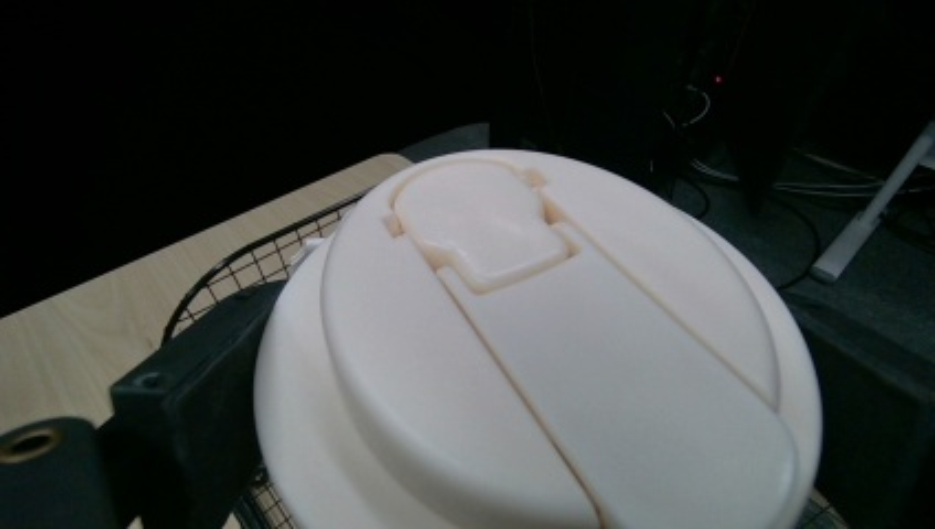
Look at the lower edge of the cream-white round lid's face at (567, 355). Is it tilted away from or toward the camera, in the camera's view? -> Toward the camera.
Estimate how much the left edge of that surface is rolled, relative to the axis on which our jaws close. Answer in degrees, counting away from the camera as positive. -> -3
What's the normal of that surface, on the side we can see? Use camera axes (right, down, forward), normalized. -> [0.06, -0.68, -0.73]
